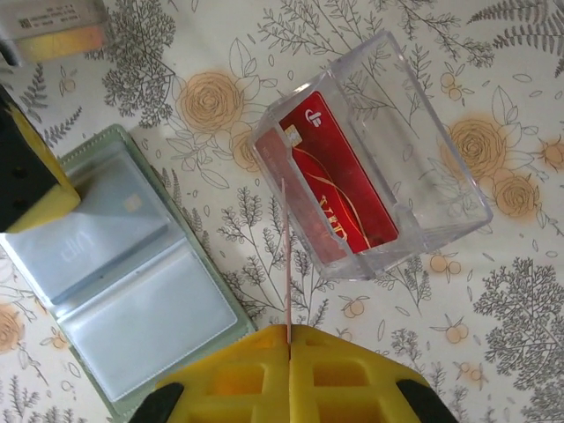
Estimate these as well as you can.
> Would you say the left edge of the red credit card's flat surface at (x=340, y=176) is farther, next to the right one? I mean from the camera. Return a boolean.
True
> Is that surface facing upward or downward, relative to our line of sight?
Down
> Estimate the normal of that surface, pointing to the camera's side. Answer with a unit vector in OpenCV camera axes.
[-0.60, 0.34, -0.73]
